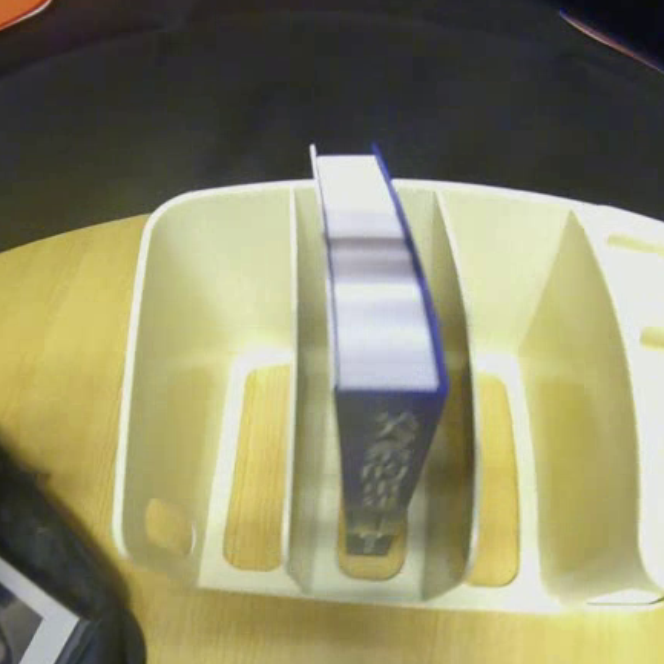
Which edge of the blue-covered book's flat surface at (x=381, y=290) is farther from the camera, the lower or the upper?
Upper.
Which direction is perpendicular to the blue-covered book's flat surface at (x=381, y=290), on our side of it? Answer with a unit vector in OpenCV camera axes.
x=-0.08, y=-0.65, z=-0.76
